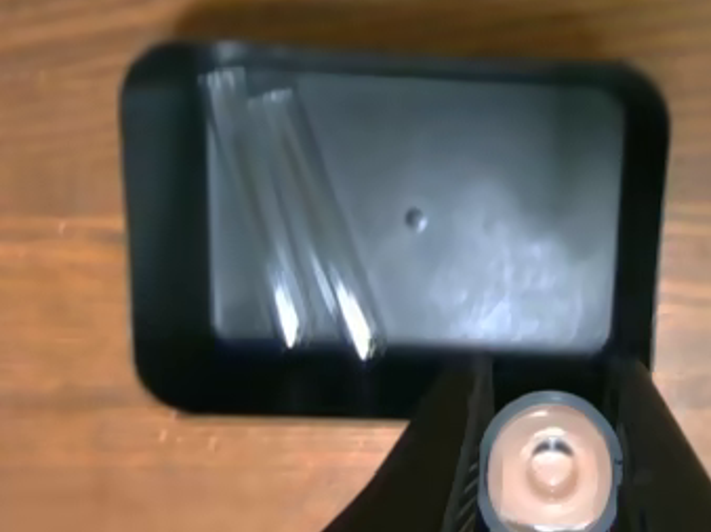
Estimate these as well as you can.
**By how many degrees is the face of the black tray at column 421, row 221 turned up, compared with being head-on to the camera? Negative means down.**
-10

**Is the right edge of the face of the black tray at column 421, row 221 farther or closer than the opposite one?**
closer

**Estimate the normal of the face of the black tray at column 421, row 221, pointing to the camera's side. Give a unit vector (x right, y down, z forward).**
(-0.23, 0.24, -0.94)

